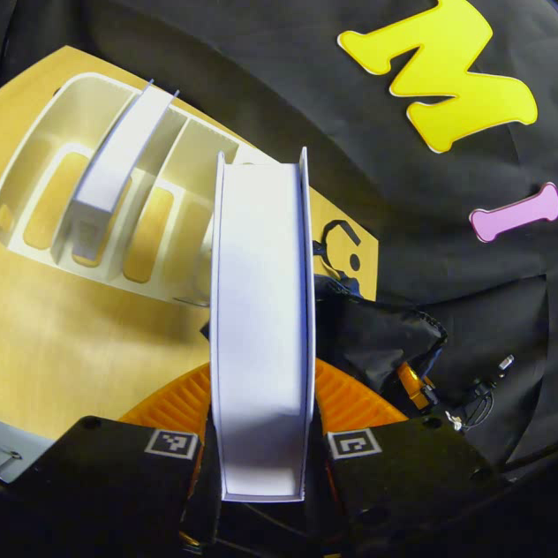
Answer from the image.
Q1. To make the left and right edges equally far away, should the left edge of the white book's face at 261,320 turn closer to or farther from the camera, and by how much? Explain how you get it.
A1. Normal (right, down, forward): x=0.07, y=-0.15, z=-0.99
Result: turn it 1 deg farther from the camera

